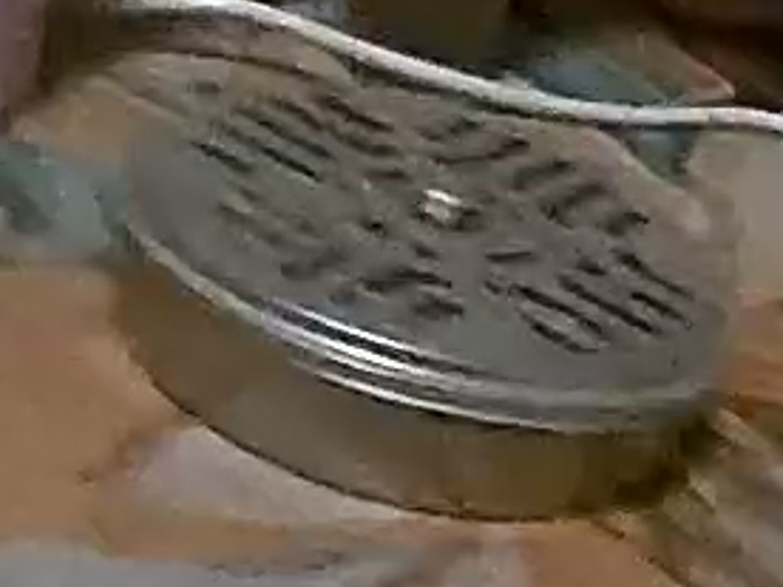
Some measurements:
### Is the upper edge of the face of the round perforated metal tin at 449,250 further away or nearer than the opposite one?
Further away

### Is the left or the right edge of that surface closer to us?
The left edge

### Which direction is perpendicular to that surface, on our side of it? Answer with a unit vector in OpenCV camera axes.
x=0.25, y=-0.83, z=-0.50

